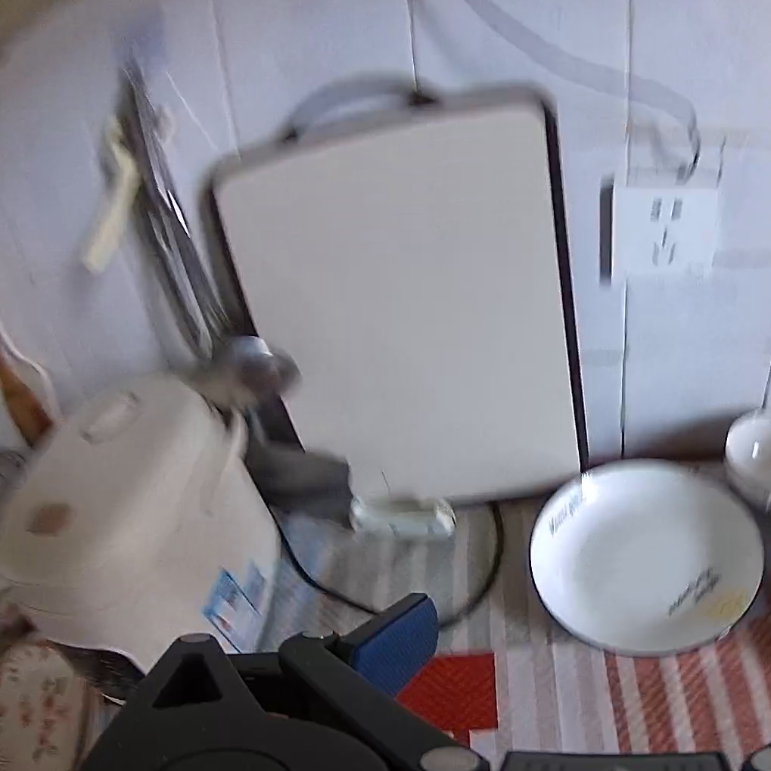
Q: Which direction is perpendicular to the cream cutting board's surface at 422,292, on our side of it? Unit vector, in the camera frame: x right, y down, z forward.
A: (-0.20, 0.51, -0.84)
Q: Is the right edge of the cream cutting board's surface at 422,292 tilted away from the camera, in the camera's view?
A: No.
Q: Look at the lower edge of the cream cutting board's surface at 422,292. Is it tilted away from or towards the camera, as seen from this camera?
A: Away.
